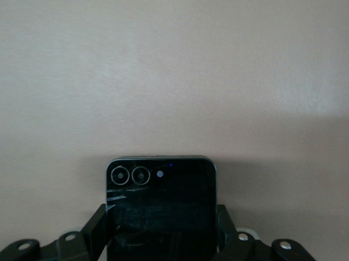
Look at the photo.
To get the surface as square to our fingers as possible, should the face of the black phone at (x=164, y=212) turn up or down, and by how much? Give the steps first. Normal (right, down, forward): (-0.01, -0.03, -1.00)
Fingers: (0.01, -0.08, 1.00)
Result: turn it 6 degrees down
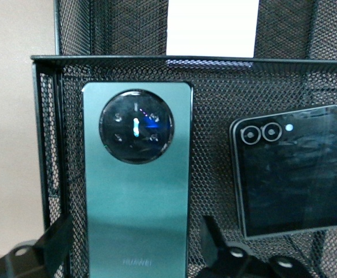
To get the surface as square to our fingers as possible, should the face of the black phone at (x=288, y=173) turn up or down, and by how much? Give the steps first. Normal (right, down, forward): (-0.01, 0.14, -0.99)
Fingers: (-0.08, -0.11, 0.99)
Result: turn it 2 degrees up
